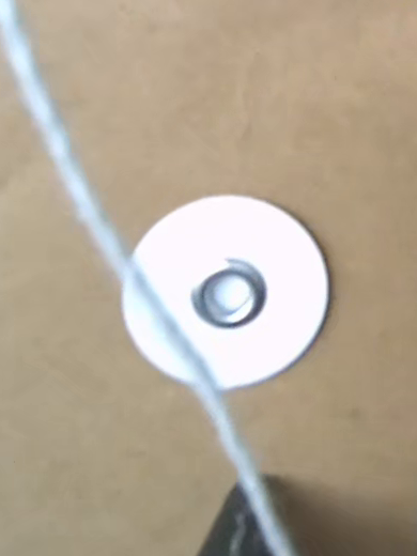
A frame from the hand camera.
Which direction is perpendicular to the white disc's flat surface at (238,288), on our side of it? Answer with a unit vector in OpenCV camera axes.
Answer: (-0.13, 0.37, -0.92)
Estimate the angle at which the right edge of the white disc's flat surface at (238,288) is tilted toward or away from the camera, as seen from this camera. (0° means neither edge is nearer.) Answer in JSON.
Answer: {"direction": "toward", "degrees": 6}
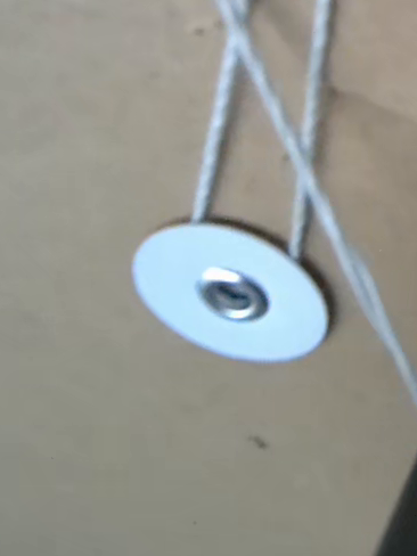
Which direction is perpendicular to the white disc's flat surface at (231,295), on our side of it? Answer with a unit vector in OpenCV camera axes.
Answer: (-0.42, 0.76, -0.49)
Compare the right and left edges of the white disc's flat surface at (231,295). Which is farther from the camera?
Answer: the left edge
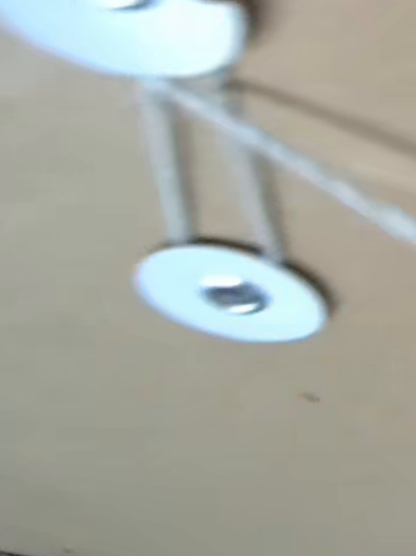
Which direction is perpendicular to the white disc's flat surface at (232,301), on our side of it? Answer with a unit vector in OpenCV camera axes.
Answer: (-0.39, 0.86, -0.33)
